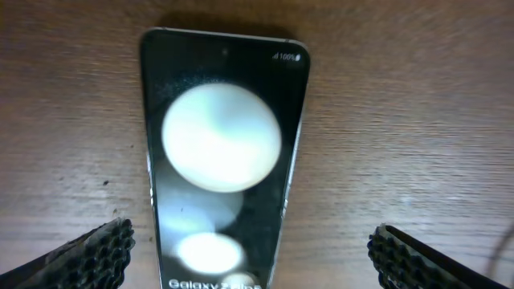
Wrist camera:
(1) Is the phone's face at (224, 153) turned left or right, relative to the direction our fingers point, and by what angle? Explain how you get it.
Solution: Normal (right, down, forward): [-0.01, 0.44, -0.90]
Fingers: [0.00, -0.44, 0.90]
Result: 0°.
